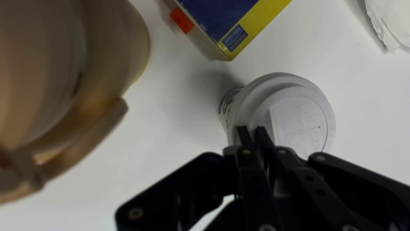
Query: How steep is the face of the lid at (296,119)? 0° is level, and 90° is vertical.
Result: 7°
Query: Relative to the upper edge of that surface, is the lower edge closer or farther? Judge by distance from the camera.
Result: farther
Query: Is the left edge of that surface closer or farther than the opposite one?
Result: closer
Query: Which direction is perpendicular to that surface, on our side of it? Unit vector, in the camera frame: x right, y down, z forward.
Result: (0.15, 0.18, -0.97)
